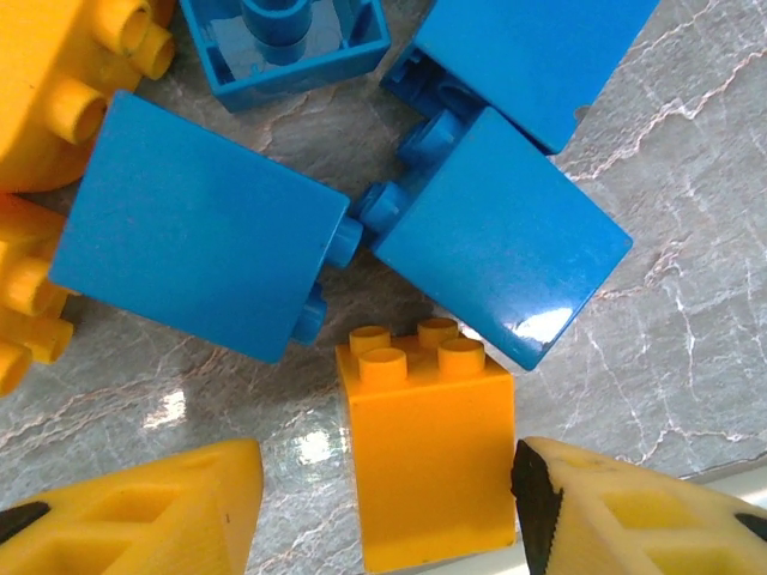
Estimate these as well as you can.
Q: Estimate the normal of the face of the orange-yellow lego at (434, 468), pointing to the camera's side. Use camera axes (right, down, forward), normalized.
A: [0.14, 0.18, -0.97]
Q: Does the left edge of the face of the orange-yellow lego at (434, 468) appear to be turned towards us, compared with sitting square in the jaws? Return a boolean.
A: True
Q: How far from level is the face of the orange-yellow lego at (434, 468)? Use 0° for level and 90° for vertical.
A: 2°.
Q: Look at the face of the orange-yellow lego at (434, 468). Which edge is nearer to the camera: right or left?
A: Left.
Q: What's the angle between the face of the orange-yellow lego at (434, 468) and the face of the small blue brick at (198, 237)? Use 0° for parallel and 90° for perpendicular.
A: 3°.
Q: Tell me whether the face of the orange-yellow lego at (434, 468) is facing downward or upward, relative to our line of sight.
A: Down.
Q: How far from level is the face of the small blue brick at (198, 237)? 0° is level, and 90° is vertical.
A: 1°.
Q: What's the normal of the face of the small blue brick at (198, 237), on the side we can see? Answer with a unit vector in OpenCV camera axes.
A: [0.17, 0.21, -0.96]
